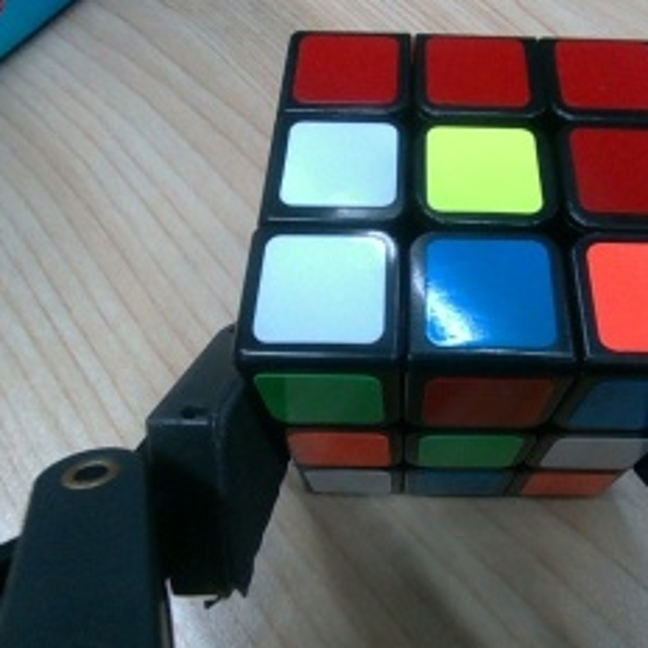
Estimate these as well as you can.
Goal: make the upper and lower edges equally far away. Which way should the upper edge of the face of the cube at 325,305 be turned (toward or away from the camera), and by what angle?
Turn it 30 degrees toward the camera
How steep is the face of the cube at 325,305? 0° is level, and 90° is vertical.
2 degrees
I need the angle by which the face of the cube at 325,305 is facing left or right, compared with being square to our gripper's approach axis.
2 degrees left
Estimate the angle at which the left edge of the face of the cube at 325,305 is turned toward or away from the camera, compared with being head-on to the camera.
8 degrees away
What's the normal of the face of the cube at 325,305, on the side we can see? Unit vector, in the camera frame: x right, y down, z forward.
[-0.12, -0.46, -0.88]
